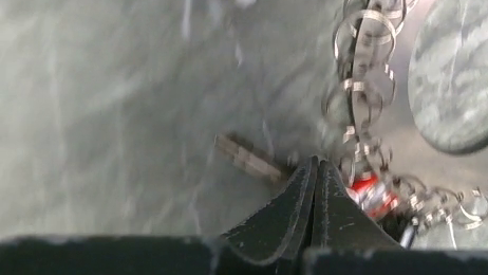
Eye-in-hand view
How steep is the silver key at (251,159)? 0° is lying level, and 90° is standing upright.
0 deg
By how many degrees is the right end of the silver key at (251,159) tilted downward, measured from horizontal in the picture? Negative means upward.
33
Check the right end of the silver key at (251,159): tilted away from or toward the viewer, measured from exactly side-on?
Away
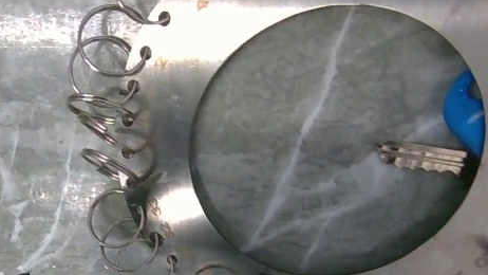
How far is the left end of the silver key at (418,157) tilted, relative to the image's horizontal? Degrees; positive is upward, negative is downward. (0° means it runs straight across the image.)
9
